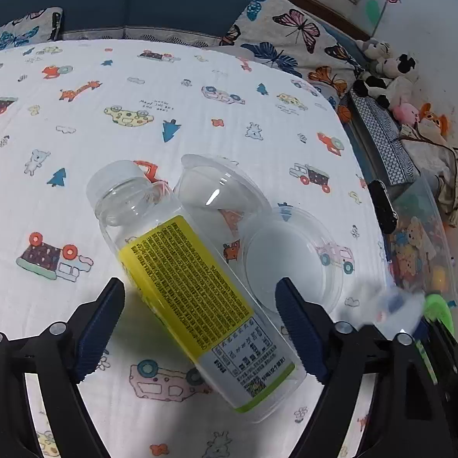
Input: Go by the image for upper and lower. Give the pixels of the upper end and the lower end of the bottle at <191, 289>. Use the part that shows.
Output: <109, 164> and <282, 405>
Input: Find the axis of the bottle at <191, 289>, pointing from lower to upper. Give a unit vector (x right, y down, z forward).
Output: (-0.61, -0.77, 0.19)
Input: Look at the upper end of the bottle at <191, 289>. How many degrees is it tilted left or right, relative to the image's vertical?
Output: Left by 36°.
